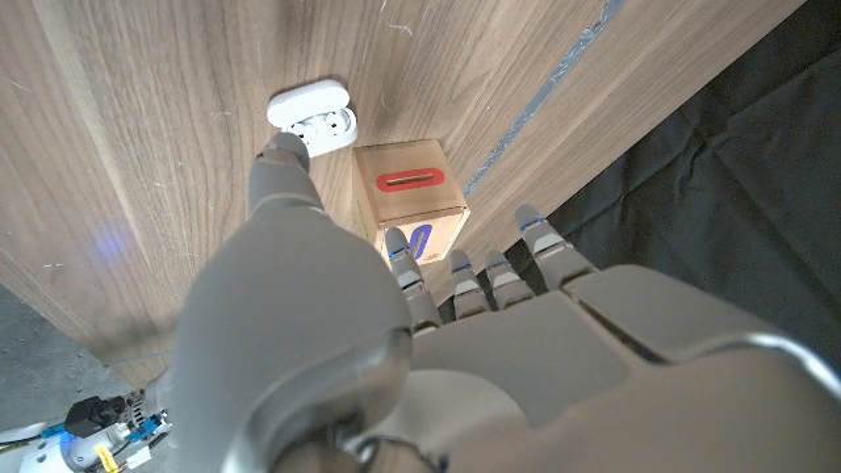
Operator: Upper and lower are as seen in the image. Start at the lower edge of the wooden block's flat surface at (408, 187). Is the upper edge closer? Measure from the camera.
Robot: no
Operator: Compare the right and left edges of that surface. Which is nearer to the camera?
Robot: left
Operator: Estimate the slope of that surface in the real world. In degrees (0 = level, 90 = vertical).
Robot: 90 degrees
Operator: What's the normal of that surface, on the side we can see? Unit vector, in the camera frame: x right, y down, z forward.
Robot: (0.20, -0.52, -0.83)
